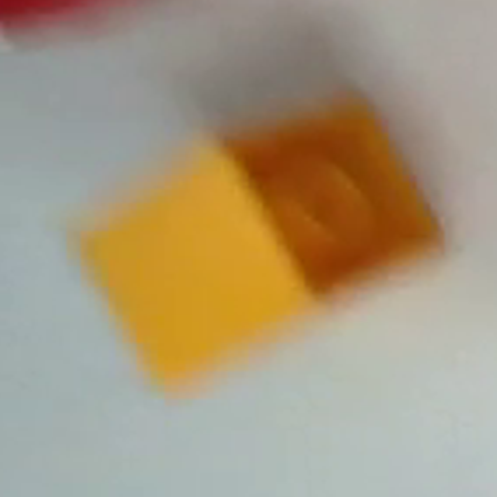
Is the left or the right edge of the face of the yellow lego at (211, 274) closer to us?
The right edge.
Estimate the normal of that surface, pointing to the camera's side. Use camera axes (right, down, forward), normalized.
(-0.69, 0.28, -0.67)
